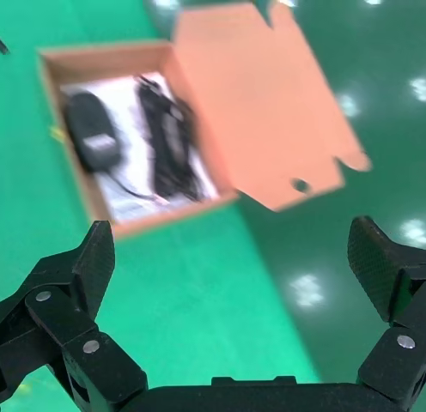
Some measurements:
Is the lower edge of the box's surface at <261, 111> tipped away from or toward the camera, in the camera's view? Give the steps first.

Normal (right, down, forward): (0.33, -0.28, -0.90)
Result: Toward the camera

